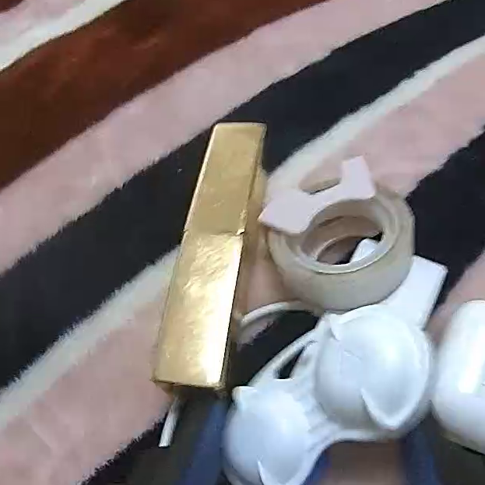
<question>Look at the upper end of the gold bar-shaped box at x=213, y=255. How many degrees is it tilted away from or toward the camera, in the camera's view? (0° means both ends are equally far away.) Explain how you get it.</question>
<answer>Ends: upper x=245, y=120; lower x=186, y=391
Axis, lower to upper (right, down, forward): [0.16, -0.85, 0.50]
Result: 31° away from the camera</answer>
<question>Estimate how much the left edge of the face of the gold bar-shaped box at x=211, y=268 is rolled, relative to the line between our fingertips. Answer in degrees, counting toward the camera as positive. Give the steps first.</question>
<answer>Normal (right, down, forward): [-0.12, -0.52, -0.85]
Line between the fingertips: [0.99, 0.00, -0.13]
Result: -1</answer>
